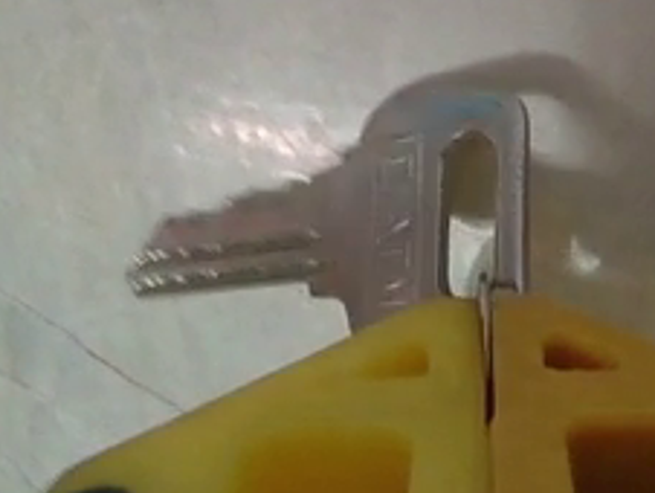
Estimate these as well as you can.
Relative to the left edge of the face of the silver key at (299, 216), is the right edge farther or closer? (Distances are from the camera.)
Closer.

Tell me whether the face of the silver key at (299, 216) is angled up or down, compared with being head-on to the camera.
Down.

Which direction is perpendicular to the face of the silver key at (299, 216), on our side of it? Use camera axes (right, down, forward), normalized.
x=-0.49, y=0.42, z=-0.77

